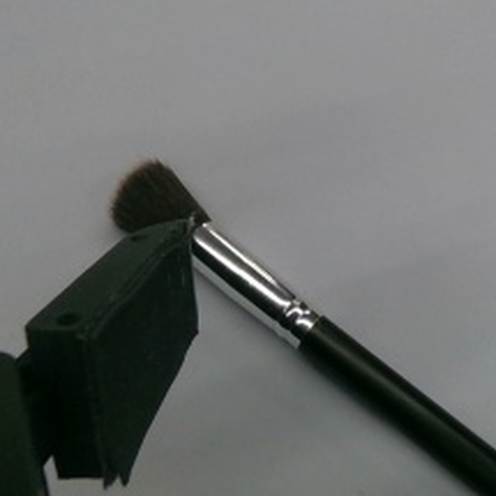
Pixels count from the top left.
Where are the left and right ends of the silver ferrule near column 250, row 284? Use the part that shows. column 191, row 235 and column 308, row 332
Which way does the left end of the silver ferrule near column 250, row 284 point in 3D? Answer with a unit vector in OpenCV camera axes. [-0.73, -0.60, 0.32]
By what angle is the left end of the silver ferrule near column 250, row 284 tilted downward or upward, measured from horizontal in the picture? up by 40 degrees
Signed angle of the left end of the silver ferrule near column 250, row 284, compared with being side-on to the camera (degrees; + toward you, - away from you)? -16
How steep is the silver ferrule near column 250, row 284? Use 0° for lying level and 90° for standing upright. 4 degrees
